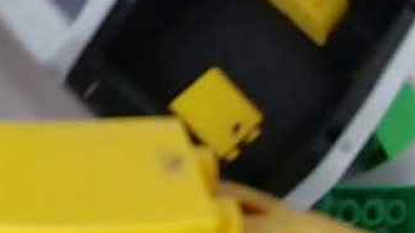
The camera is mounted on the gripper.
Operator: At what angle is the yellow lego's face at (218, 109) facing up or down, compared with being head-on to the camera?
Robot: up by 16 degrees
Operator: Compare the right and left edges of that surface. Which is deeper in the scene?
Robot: right
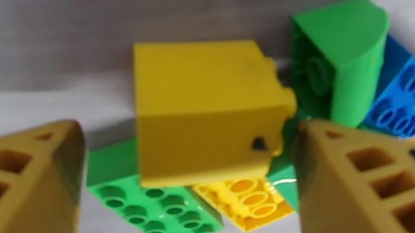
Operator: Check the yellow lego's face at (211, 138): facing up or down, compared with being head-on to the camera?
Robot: down
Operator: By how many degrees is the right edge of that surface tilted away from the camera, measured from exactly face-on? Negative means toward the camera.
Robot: 13
